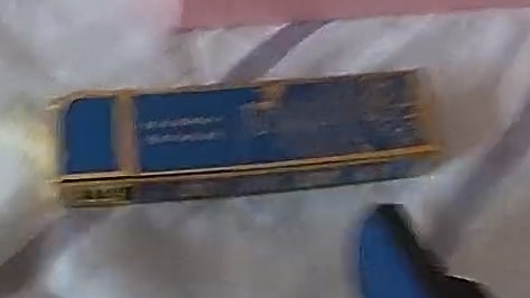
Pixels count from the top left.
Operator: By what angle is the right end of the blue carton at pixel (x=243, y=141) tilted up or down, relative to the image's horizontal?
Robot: 6 degrees up
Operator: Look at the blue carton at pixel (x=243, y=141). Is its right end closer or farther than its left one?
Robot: farther
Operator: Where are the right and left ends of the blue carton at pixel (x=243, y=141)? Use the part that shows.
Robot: (x=436, y=120) and (x=50, y=157)
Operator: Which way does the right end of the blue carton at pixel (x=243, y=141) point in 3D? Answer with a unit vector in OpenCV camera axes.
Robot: [0.97, -0.09, 0.21]
